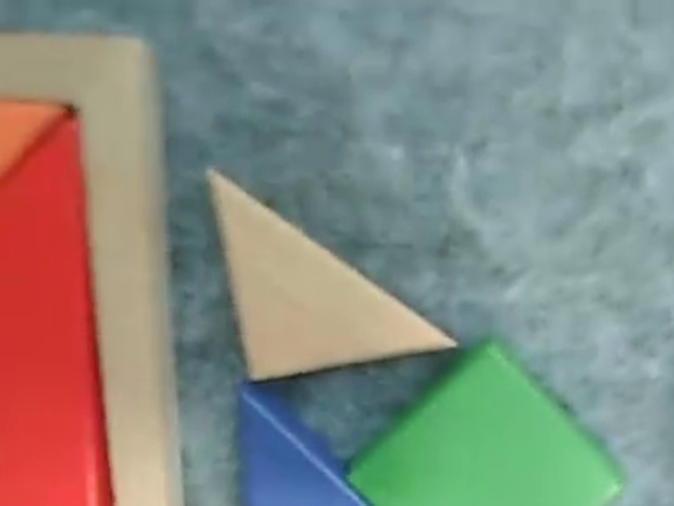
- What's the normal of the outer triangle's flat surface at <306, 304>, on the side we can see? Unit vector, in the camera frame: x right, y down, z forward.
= x=-0.10, y=0.03, z=-0.99
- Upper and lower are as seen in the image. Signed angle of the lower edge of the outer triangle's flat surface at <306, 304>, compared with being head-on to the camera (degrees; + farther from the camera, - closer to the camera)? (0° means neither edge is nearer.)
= 5
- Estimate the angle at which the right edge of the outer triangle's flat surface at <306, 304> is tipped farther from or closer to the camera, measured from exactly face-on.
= Closer to the camera by 8°
